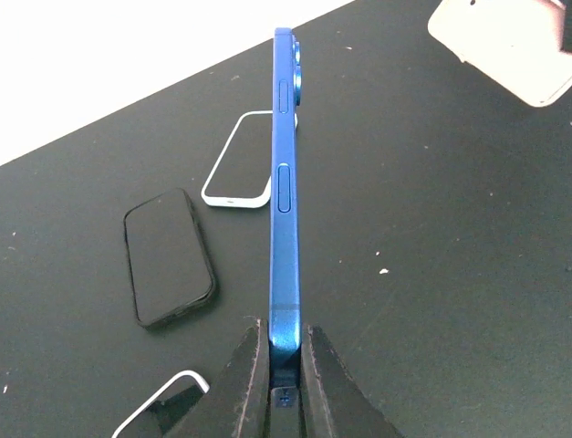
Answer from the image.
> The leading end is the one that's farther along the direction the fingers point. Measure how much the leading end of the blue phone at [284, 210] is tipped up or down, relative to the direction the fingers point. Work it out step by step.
Ends: upper [286, 28]; lower [283, 387]
Axis, lower to upper (right, down, forward): (0.01, -0.85, 0.53)
Fingers: (0.01, -0.43, 0.91)
Result: 33° up.
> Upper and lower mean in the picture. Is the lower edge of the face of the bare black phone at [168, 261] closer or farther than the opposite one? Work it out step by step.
Normal (right, down, forward): (-0.22, -0.61, -0.76)
Result: Closer.
